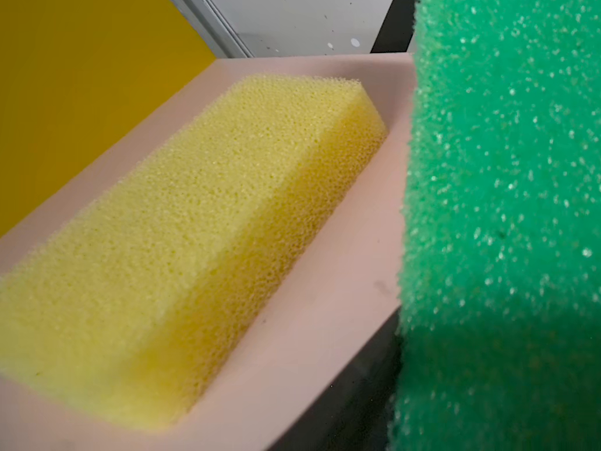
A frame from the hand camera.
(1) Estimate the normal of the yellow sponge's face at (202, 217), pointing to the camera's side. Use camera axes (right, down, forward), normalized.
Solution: x=-0.51, y=-0.57, z=-0.64
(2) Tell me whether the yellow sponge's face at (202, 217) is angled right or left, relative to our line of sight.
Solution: left
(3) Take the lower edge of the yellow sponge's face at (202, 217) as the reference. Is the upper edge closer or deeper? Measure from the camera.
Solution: deeper
